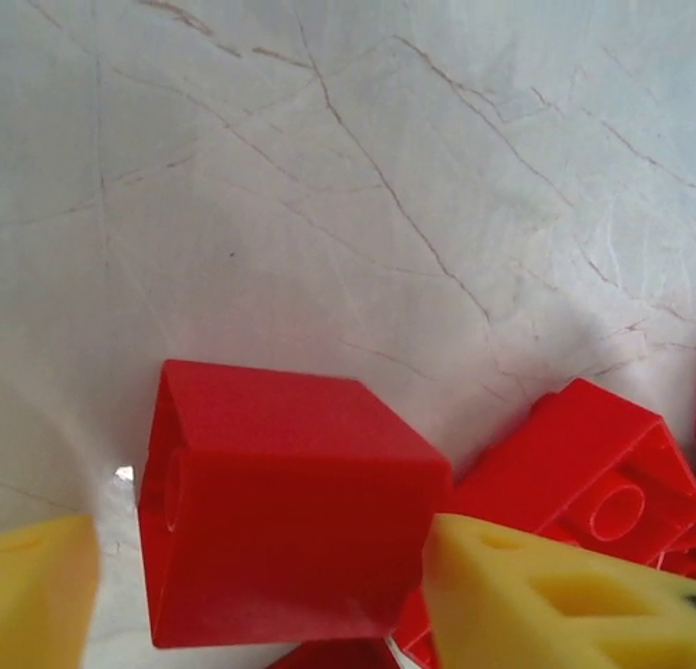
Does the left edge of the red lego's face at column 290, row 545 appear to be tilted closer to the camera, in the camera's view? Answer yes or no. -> Yes.
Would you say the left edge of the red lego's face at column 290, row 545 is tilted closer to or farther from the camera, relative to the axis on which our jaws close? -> Closer to the camera.
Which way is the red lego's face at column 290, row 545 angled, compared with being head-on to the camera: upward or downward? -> Downward.
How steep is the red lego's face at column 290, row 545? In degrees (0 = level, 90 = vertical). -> 3 degrees.
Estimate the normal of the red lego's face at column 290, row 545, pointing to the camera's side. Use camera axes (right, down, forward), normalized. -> [0.36, 0.30, -0.88]
